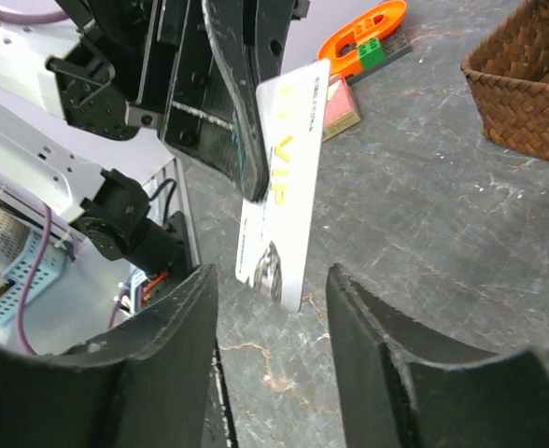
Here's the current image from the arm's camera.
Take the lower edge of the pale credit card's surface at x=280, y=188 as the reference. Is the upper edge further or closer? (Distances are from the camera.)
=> Further.
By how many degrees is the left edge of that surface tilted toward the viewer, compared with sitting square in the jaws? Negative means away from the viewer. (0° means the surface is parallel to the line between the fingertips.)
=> -58
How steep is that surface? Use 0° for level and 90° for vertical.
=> 34°.
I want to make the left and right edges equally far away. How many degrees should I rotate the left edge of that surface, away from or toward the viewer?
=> Turn it 58° toward the viewer.
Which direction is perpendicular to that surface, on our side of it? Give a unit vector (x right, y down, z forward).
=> x=-0.85, y=-0.07, z=-0.52
